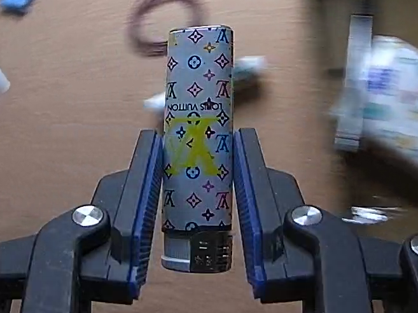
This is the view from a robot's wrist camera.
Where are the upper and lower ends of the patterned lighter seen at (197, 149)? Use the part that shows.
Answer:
(197, 25) and (195, 273)
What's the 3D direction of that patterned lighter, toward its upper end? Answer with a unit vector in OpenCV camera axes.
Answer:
(0.00, -1.00, 0.05)
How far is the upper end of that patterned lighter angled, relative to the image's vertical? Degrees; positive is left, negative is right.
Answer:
0
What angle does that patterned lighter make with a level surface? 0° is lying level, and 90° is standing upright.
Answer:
9 degrees
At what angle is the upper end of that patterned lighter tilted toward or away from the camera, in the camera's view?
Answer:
4 degrees away
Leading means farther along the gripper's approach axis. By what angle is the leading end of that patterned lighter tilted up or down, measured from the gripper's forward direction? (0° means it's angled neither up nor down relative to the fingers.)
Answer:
55 degrees up
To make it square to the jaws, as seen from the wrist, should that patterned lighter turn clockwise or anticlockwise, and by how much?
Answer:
turn it 1 degree anticlockwise
